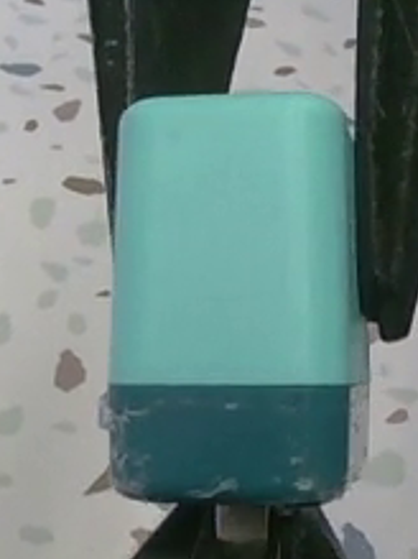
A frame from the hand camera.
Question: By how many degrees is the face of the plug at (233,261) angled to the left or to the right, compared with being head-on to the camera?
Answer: 5 degrees to the left

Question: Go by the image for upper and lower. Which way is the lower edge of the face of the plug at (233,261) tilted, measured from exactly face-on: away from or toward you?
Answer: Toward me

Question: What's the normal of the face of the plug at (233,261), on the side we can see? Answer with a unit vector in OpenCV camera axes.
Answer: (-0.10, -0.18, -0.98)

